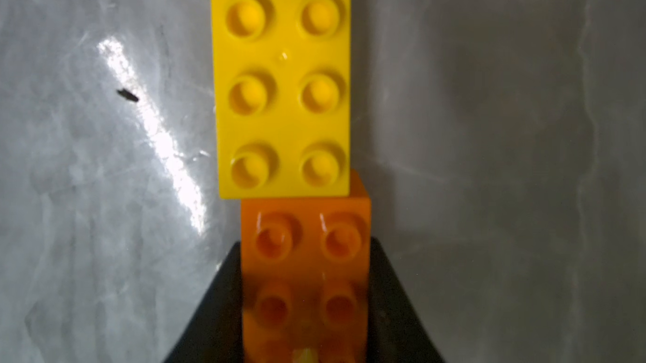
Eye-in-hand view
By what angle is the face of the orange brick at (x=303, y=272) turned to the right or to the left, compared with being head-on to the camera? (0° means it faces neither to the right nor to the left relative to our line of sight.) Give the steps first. Normal (right, down, forward): [0.09, 0.31, -0.95]
Result: 2° to the right
